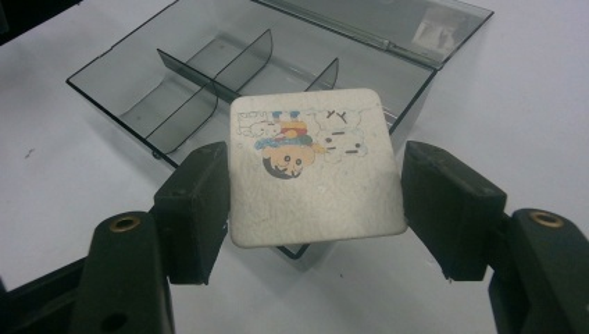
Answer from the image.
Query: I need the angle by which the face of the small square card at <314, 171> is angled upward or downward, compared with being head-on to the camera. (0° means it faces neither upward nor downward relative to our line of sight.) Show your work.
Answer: Normal (right, down, forward): [-0.04, -0.28, -0.96]
Result: upward by 16°
